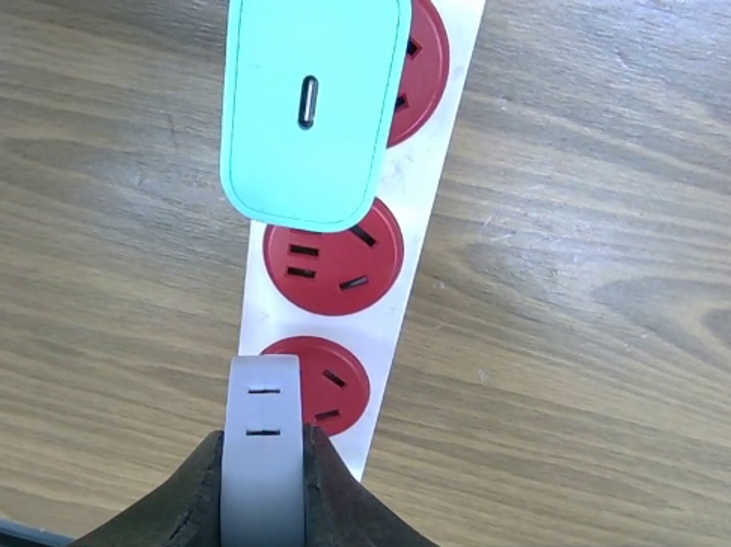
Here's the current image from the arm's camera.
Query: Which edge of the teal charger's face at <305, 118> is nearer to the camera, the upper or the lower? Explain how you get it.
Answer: Normal (right, down, forward): [-0.04, 0.39, -0.92]
Result: Upper
